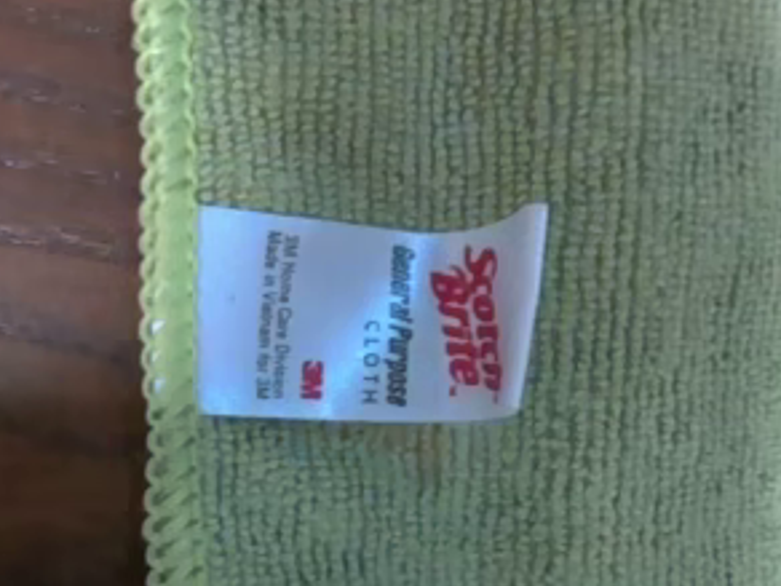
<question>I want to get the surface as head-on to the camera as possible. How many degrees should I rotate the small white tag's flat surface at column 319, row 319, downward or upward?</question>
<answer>turn it down by 3°</answer>
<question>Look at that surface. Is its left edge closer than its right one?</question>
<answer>yes</answer>
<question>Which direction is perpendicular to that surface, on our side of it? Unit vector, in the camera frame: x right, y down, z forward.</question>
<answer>[0.27, -0.08, -0.96]</answer>
